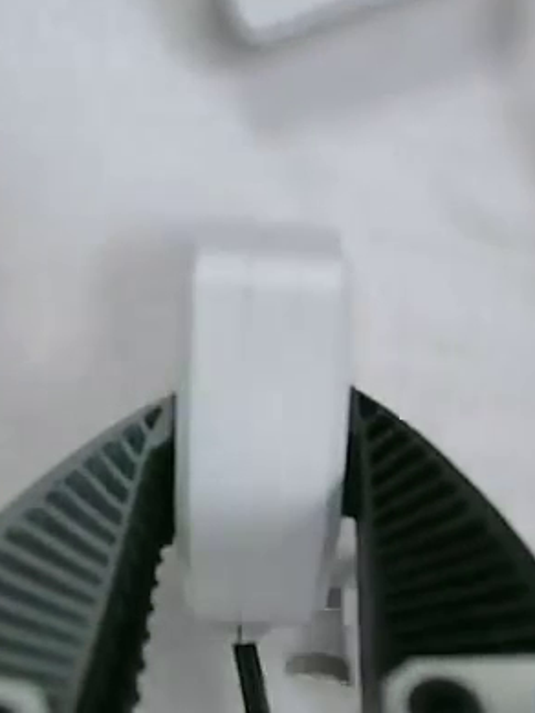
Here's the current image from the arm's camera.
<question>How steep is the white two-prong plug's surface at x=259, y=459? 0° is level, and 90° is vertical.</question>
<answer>12°</answer>
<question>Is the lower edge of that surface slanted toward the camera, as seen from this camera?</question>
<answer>no</answer>
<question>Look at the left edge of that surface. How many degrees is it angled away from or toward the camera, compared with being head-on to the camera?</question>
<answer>3° toward</answer>
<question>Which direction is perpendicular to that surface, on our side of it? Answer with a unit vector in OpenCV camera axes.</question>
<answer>(0.06, 0.25, -0.97)</answer>
